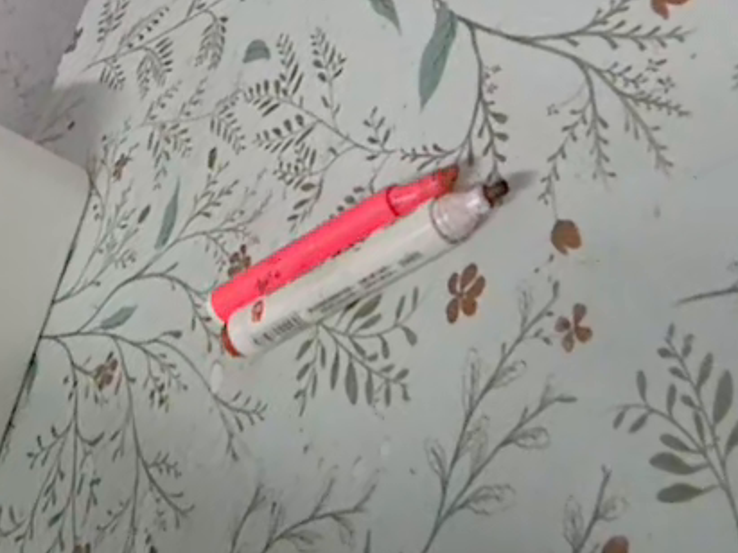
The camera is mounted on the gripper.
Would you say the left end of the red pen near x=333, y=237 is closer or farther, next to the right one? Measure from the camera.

farther

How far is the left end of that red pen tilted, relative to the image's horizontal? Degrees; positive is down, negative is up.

29

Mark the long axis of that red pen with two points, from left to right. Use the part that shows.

x=209, y=306 and x=456, y=169

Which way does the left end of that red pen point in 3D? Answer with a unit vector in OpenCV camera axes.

x=-0.71, y=0.34, z=0.62

